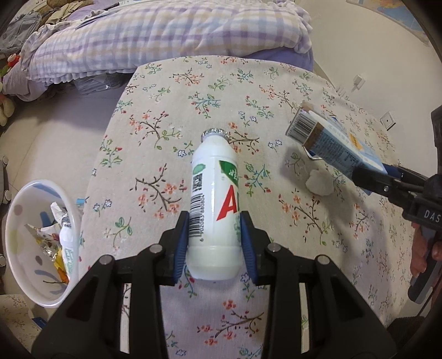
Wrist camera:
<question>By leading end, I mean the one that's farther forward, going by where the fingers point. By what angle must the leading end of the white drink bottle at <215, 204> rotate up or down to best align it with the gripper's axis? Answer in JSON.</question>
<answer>{"turn": "down", "degrees": 48}</answer>
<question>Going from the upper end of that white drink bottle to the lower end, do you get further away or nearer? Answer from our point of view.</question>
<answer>nearer</answer>
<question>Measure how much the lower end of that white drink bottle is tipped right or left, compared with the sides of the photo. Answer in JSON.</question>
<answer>{"direction": "left", "degrees": 1}</answer>
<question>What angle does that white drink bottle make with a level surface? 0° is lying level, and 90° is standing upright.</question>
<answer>0 degrees</answer>
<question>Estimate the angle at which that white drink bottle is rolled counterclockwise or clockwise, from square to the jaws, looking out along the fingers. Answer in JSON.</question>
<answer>{"direction": "clockwise", "degrees": 1}</answer>
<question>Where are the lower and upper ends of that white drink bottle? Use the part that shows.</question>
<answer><213, 280> and <216, 128></answer>
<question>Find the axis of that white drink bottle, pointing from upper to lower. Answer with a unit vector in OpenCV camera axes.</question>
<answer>(0.00, 0.91, -0.42)</answer>
